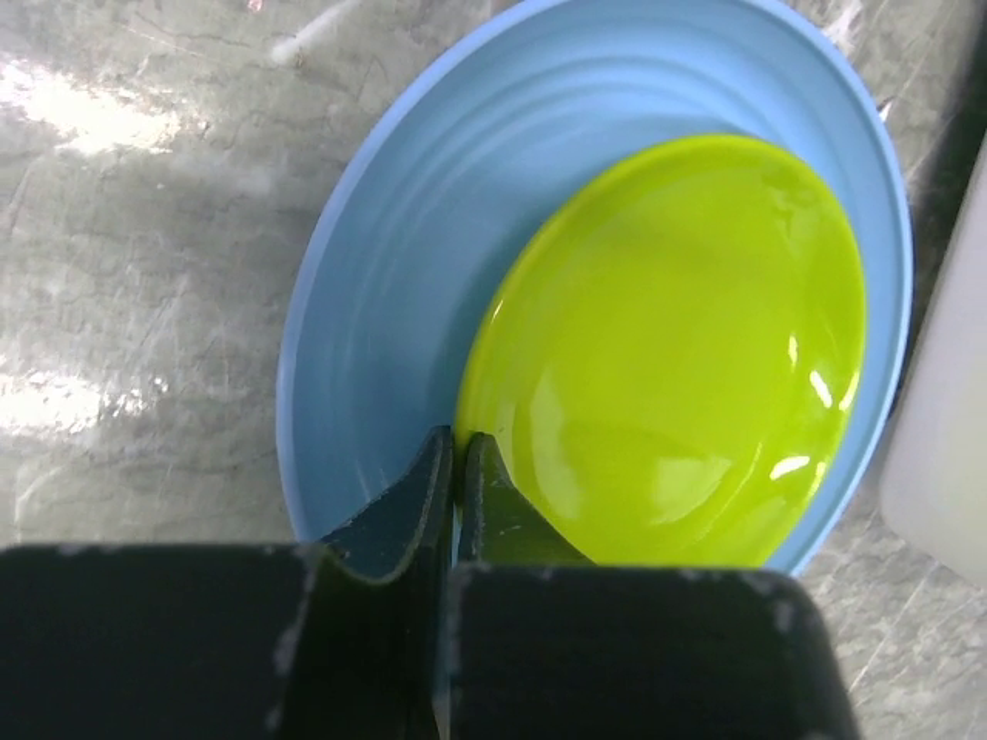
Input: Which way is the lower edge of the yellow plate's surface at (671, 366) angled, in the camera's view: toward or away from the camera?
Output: Away.
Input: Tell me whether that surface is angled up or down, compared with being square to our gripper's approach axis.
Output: Up.
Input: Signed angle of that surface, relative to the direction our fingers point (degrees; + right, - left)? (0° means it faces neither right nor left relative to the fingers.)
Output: 26
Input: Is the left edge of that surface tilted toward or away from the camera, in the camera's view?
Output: Toward.
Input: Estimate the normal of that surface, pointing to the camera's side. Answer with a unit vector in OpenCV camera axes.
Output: [0.38, 0.28, -0.88]
